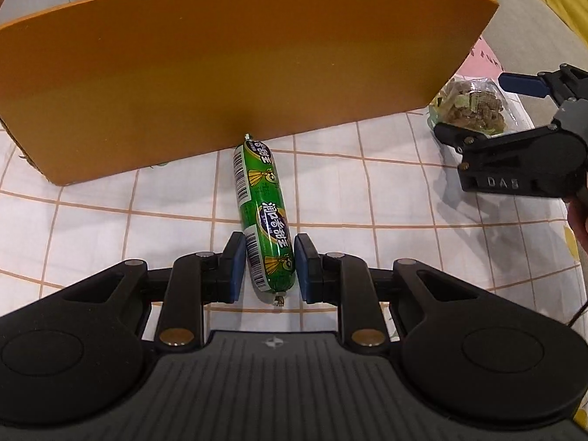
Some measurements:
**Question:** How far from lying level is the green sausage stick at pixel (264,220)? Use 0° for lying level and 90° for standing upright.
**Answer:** 2°

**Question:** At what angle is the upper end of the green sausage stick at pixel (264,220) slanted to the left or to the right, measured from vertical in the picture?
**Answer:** 10° left

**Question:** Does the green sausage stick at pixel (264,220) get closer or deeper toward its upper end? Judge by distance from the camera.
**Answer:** deeper

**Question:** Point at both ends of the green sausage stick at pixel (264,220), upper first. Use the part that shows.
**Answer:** (249,134) and (279,305)

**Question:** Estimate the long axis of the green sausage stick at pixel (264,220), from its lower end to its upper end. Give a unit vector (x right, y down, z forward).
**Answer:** (-0.20, -0.92, 0.34)

